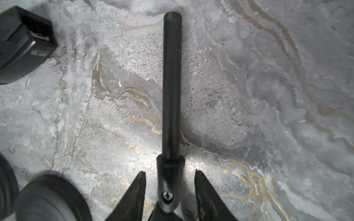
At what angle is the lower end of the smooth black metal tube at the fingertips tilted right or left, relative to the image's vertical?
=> 1 degree left
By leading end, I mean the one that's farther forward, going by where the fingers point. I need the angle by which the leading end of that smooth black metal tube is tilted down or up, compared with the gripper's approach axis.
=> 68 degrees up
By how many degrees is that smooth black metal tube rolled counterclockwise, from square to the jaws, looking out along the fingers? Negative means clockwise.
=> -1
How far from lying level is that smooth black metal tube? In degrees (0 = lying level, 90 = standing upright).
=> 3 degrees
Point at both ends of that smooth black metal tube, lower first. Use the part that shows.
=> (170, 160) and (172, 11)
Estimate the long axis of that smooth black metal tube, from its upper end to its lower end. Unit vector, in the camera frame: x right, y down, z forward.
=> x=-0.02, y=1.00, z=0.09
